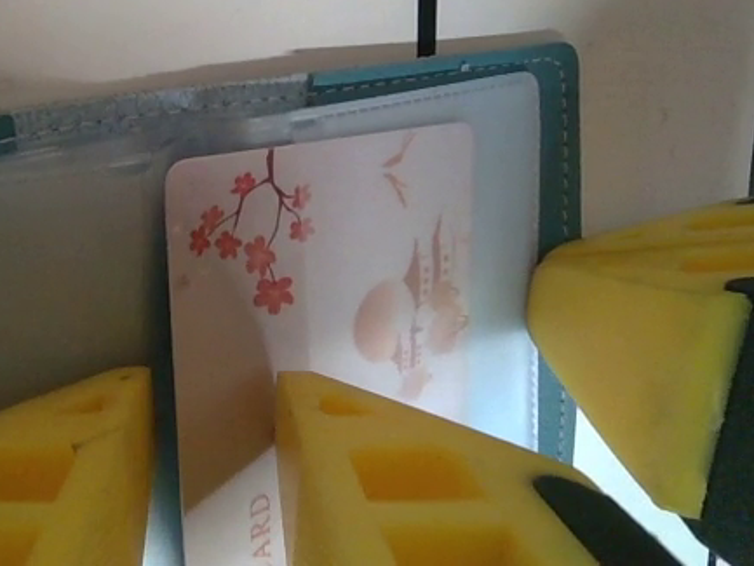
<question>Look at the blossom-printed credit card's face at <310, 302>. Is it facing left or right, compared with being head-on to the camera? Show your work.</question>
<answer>Normal (right, down, forward): (0.65, 0.26, -0.71)
Result: right</answer>
